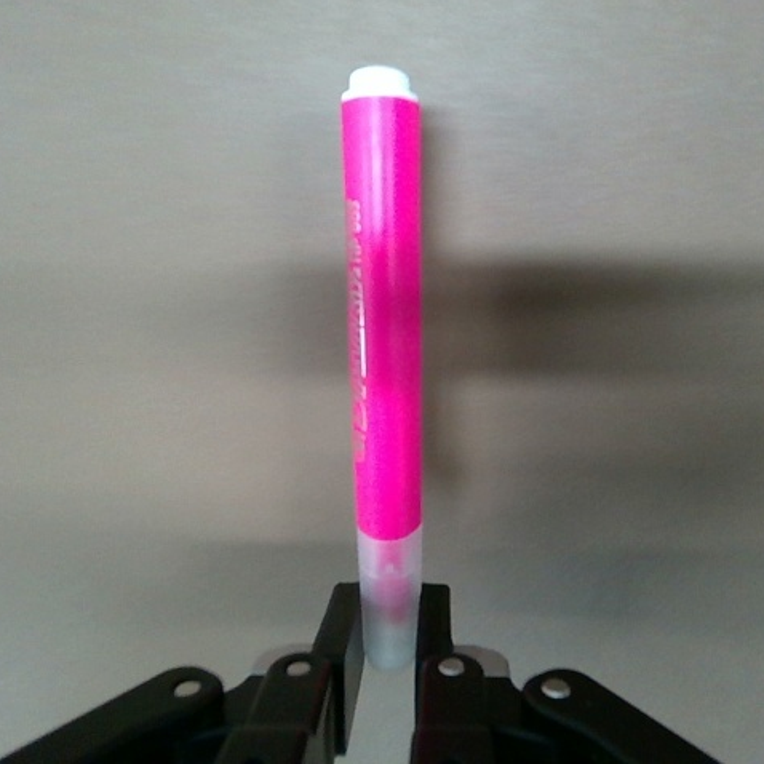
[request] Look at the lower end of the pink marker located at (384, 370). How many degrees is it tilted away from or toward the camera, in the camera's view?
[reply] away by 20 degrees
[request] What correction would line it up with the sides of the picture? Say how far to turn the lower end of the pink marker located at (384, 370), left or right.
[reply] turn it left by 1 degree
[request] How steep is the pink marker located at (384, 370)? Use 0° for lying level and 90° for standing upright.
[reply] 2 degrees
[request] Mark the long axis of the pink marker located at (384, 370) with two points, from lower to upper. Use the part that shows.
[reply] (391, 667) and (377, 66)
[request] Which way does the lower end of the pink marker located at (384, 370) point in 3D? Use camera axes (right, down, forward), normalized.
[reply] [0.02, 0.96, 0.29]
